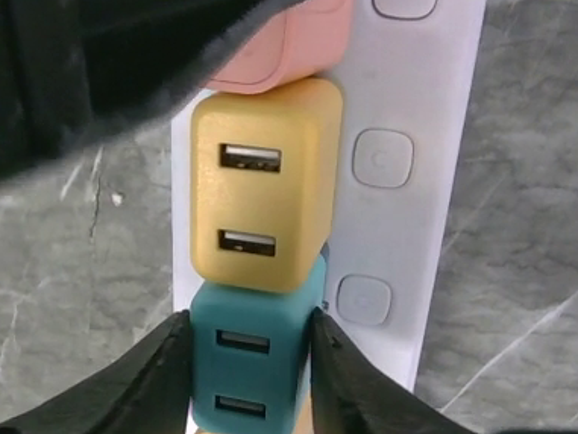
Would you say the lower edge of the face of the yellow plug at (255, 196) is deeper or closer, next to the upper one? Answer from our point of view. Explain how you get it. Normal (right, down, forward): (-0.15, 0.32, -0.94)
Result: deeper
